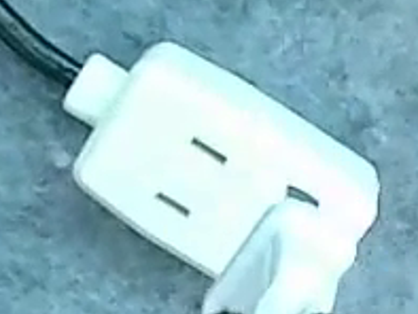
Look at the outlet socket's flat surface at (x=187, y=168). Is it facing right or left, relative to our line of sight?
left

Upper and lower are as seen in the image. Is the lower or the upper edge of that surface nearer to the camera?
upper

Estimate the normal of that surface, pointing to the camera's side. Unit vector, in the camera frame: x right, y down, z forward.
[-0.17, 0.30, -0.94]

